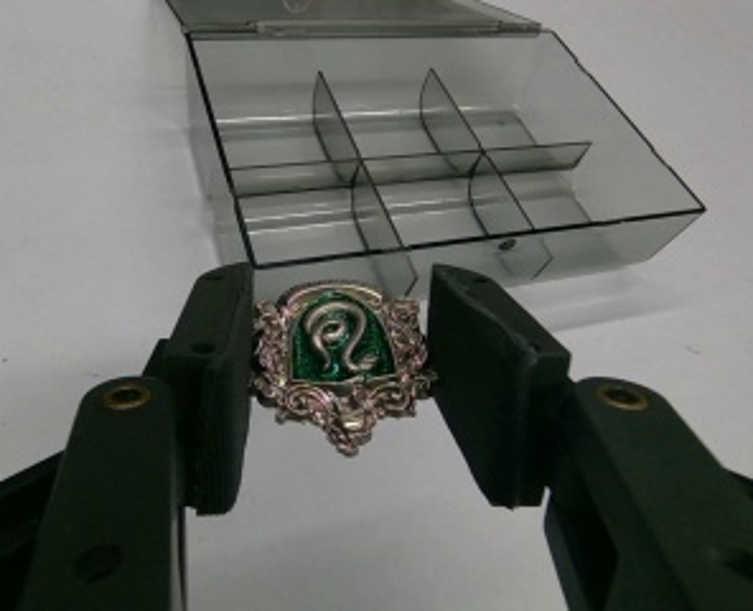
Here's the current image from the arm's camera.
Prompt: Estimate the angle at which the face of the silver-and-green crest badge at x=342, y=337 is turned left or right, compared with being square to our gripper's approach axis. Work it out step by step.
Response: Normal (right, down, forward): (0.22, -0.37, -0.90)
Fingers: (-0.12, -0.32, 0.94)
Result: Right by 7 degrees

